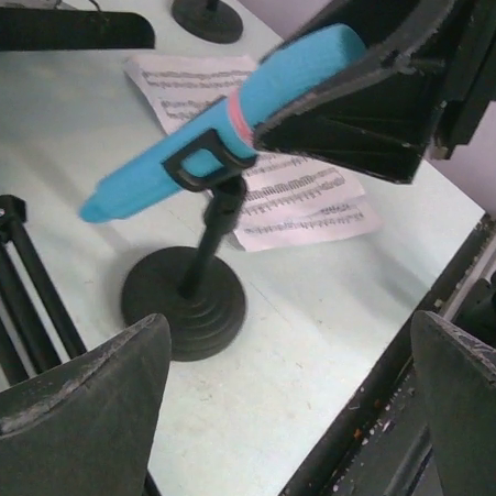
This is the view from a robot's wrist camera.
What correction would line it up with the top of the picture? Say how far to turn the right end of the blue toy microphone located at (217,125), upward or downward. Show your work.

Ends: right (356,30); left (82,219)
Result: Turn it 35 deg down.

